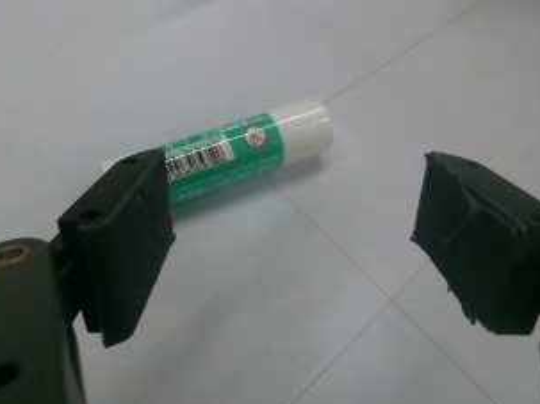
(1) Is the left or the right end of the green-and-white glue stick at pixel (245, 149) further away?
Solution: the right end
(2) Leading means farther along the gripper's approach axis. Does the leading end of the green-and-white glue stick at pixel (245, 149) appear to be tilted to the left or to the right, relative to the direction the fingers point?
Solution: right
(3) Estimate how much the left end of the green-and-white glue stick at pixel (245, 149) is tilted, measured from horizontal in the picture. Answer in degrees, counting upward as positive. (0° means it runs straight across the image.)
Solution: -19
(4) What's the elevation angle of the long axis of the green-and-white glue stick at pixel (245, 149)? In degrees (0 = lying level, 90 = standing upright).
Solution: 0 degrees
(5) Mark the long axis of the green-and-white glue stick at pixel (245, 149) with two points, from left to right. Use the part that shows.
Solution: (161, 179) and (329, 120)
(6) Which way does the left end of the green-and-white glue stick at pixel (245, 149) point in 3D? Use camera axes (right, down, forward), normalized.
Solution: [-0.88, 0.36, -0.32]
